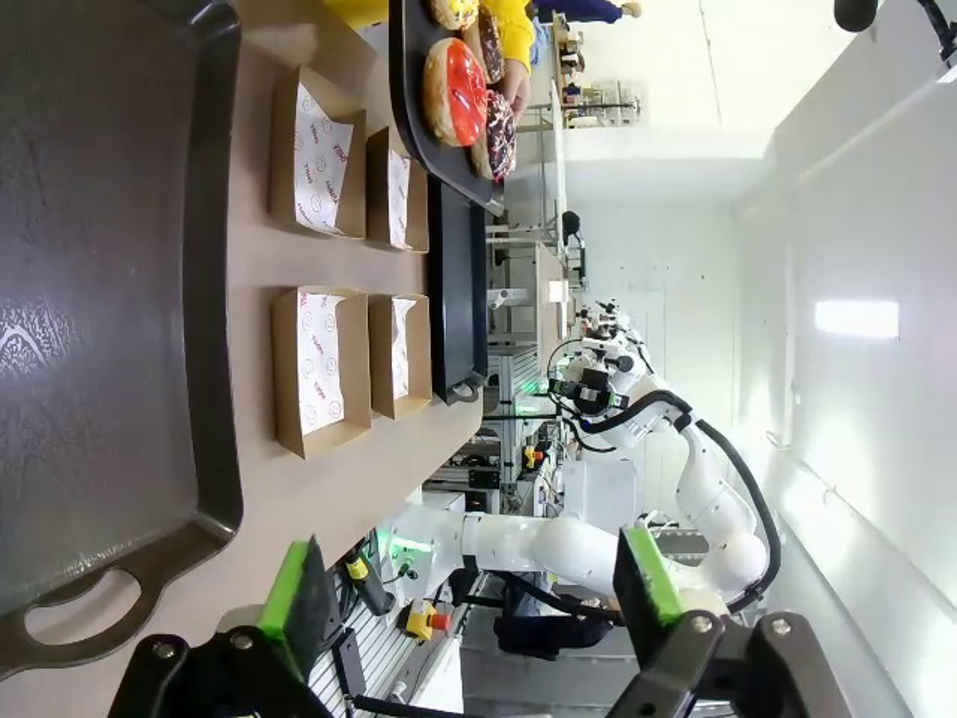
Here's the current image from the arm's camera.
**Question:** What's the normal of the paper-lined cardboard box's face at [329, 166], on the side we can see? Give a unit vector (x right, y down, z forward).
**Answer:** [0.97, 0.01, -0.25]

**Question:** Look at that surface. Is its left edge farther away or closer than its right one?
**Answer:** Closer.

